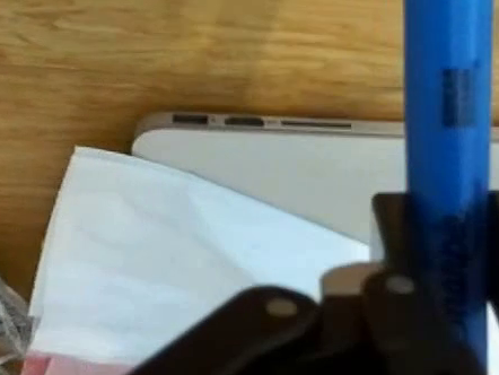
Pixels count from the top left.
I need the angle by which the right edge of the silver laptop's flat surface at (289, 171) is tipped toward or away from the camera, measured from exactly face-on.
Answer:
Away by 6°.
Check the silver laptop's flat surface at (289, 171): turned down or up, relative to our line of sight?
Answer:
Down.
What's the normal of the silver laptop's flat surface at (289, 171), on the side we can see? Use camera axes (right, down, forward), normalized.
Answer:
(0.05, 0.70, -0.71)
